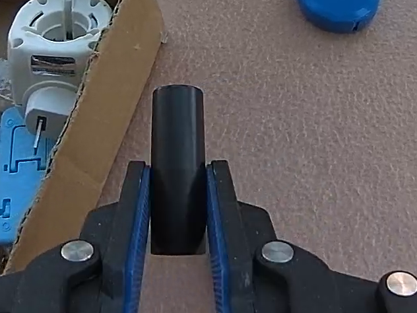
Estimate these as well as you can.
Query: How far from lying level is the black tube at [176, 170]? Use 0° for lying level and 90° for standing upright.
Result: 8 deg
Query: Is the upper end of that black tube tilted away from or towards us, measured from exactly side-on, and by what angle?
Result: 9 deg away from us
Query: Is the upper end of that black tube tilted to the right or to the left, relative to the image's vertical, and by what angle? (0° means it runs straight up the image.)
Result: 1 deg to the left
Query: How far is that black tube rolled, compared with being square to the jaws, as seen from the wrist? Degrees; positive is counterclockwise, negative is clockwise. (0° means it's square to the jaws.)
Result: 2
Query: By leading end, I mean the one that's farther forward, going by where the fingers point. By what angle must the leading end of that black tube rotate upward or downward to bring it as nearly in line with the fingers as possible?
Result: Turn it 52 deg downward
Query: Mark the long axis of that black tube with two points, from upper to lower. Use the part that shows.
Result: [174, 84] and [178, 255]
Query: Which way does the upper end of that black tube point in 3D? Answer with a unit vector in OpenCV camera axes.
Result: (-0.05, -0.98, 0.18)
